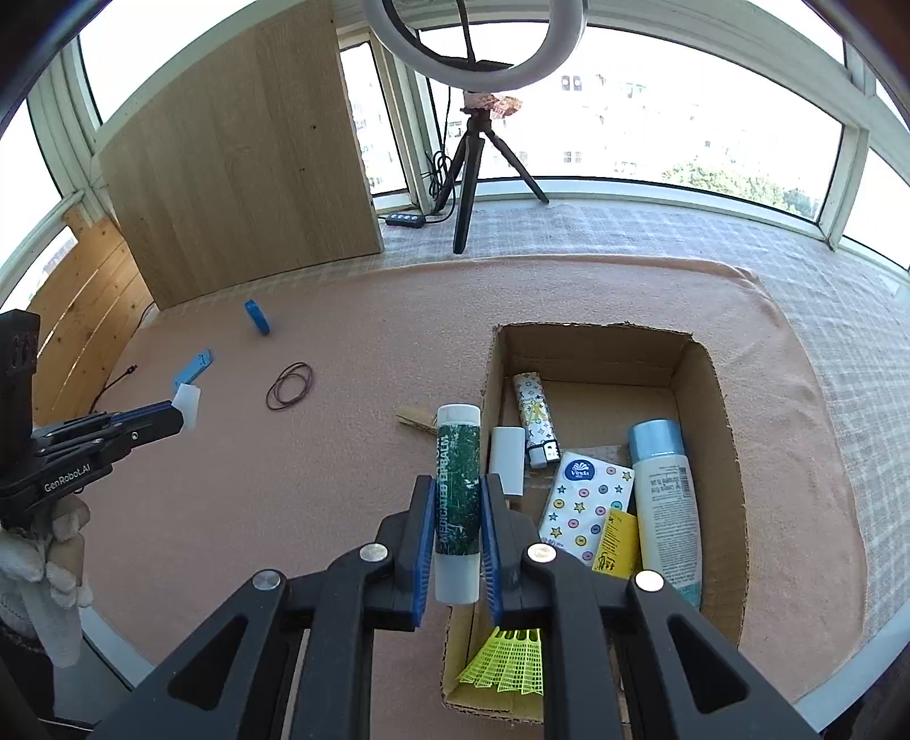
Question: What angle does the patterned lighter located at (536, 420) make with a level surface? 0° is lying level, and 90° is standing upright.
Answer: 0 degrees.

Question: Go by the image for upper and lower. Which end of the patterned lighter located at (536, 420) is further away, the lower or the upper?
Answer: Upper.

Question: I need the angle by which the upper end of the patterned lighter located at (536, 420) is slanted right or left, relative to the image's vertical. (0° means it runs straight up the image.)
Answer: 13 degrees left.

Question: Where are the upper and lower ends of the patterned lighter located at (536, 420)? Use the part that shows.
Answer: (525, 372) and (546, 467)

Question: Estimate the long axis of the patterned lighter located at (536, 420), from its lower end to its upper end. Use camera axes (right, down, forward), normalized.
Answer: [-0.08, -0.78, 0.63]

